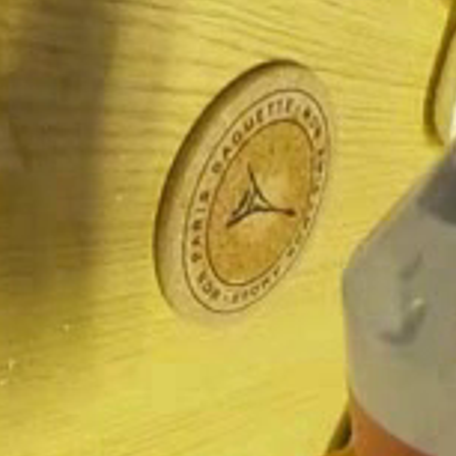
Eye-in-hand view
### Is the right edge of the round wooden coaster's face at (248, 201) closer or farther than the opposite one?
farther

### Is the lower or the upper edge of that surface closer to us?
upper

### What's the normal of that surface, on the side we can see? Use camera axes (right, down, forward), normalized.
(0.77, 0.30, -0.56)

